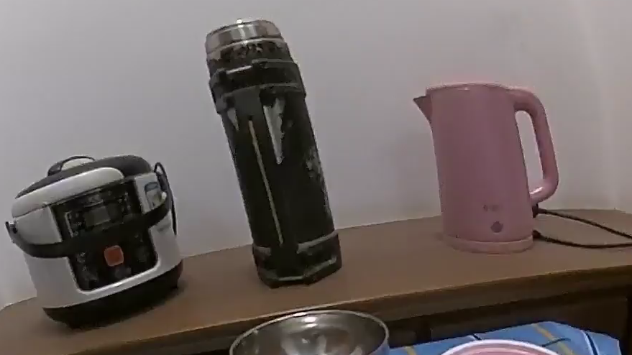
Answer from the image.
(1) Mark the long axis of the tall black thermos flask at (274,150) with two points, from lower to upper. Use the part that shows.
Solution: (299,284) and (240,20)
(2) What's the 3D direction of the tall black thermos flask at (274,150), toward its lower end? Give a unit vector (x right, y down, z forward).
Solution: [0.16, 0.99, 0.04]
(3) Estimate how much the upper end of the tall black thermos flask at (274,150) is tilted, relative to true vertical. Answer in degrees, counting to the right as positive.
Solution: 1
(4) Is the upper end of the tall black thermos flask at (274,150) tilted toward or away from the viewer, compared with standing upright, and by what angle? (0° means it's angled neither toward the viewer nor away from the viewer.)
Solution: Away from the viewer by 1°
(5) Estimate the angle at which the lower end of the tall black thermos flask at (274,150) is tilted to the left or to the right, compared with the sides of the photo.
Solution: To the right by 13°
